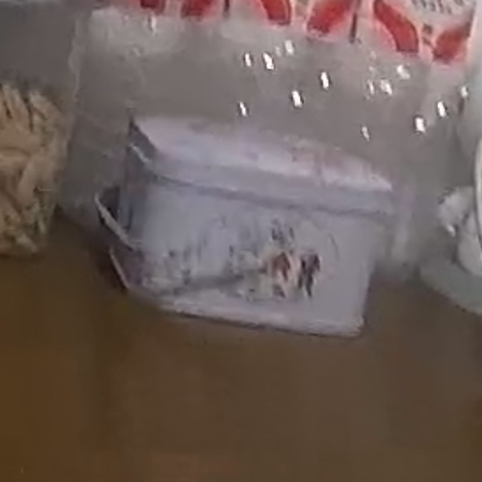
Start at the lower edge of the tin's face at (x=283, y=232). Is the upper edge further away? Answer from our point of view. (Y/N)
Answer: N
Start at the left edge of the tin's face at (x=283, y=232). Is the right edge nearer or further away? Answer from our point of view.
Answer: further away
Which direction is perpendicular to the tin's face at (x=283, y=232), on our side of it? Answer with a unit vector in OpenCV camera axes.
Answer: (0.30, 0.26, -0.92)
